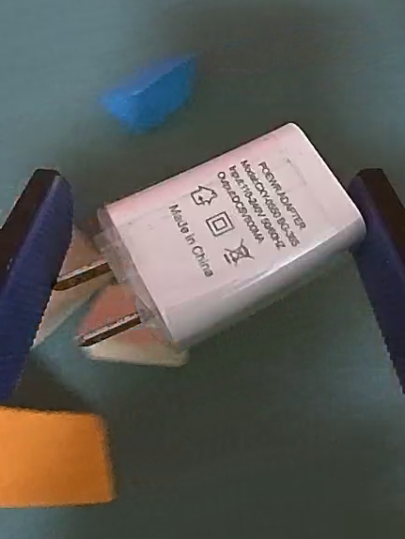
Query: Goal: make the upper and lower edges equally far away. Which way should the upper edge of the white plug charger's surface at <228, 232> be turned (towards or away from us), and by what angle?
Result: Turn it 19° towards us.
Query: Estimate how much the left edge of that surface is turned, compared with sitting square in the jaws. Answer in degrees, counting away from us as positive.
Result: 1
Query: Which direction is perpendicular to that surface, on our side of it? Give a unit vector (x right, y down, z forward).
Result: [-0.02, -0.27, -0.96]
